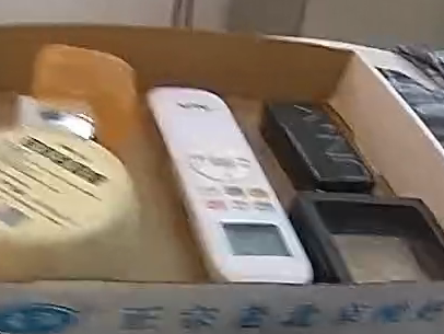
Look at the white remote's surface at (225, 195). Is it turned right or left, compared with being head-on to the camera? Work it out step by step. Normal (right, down, forward): x=0.21, y=-0.81, z=-0.54
Result: Right.
